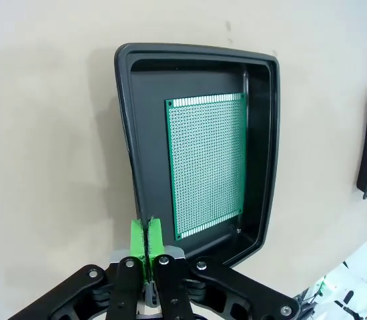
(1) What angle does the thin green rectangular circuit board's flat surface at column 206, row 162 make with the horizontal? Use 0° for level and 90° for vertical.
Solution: 6 degrees.
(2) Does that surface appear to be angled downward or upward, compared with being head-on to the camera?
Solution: Down.
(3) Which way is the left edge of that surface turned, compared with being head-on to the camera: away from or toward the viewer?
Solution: Toward.
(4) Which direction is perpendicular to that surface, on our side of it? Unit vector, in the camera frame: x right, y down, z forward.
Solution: (0.51, 0.25, -0.82)
